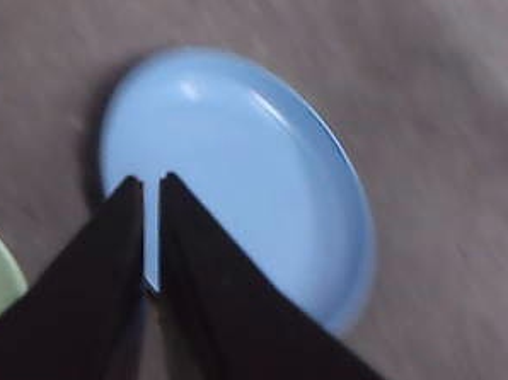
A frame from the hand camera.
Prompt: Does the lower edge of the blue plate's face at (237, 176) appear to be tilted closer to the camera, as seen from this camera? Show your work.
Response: Normal (right, down, forward): (0.56, -0.39, -0.73)
Result: yes

